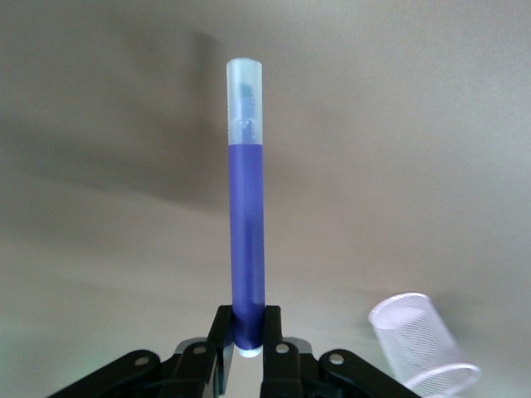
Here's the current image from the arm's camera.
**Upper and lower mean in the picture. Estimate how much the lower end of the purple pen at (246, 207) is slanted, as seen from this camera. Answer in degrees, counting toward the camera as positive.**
-7

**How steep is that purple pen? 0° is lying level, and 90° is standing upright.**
33 degrees

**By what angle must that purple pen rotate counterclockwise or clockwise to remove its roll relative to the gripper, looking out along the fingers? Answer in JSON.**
{"turn": "counterclockwise", "degrees": 1}

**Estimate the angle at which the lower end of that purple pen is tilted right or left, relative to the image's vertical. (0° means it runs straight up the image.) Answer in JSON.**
{"direction": "none", "degrees": 0}

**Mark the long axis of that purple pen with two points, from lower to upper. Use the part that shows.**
(247, 357) and (246, 58)

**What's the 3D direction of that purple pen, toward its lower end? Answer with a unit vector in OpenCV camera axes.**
x=0.00, y=1.00, z=0.08

